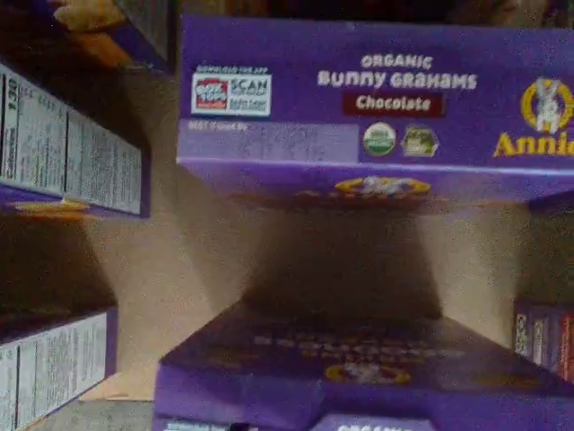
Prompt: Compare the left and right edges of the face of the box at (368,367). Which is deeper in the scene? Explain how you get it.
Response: Normal (right, down, forward): [0.07, -1.00, 0.05]
Result: Right.

